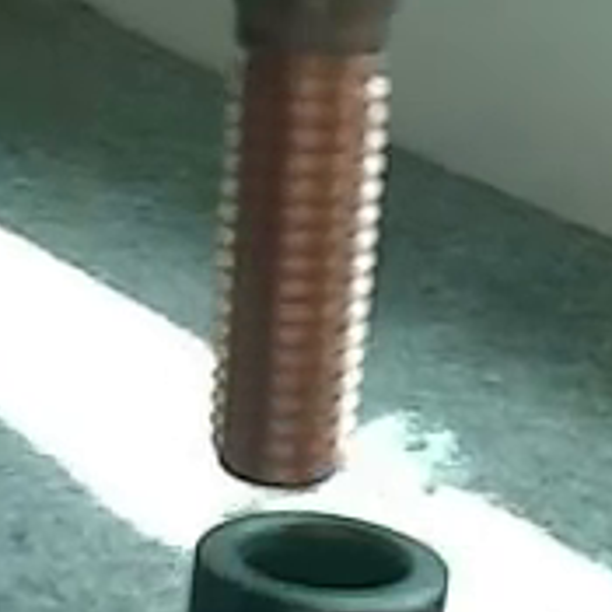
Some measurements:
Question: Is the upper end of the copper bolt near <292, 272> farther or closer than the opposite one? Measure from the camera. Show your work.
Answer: Ends: upper <305, 51>; lower <280, 487>
Axis, lower to upper (right, down, forward): [0.06, -0.96, -0.28]
Result: Closer.

